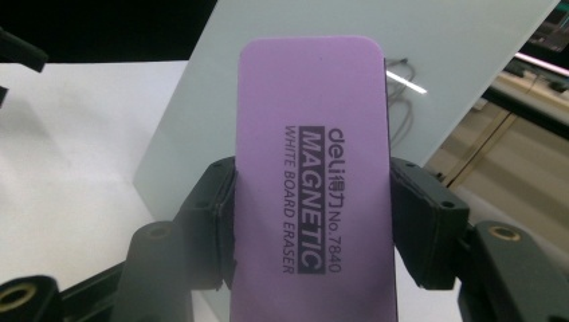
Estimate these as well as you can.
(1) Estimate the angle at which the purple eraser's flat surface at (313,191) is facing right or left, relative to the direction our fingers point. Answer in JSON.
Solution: {"direction": "left", "degrees": 6}
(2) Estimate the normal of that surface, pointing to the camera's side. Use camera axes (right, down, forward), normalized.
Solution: (-0.09, -0.10, -0.99)
